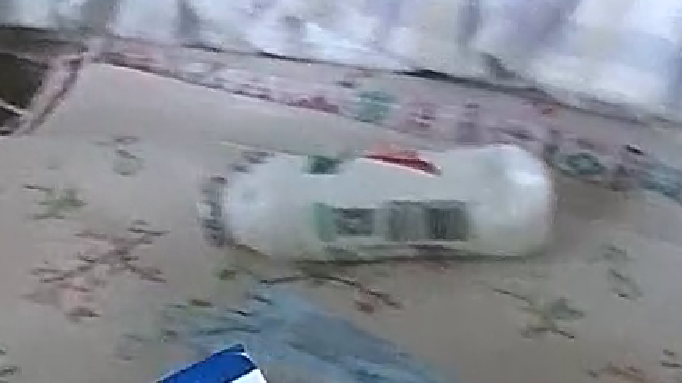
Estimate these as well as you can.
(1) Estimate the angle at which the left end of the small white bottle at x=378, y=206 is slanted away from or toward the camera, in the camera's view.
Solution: 3 degrees away
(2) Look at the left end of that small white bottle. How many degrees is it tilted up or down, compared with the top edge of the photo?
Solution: 2 degrees down
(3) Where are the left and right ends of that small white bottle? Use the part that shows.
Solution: x=203, y=218 and x=554, y=204
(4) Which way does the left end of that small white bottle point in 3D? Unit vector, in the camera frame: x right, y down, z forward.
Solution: x=-0.99, y=0.06, z=0.09
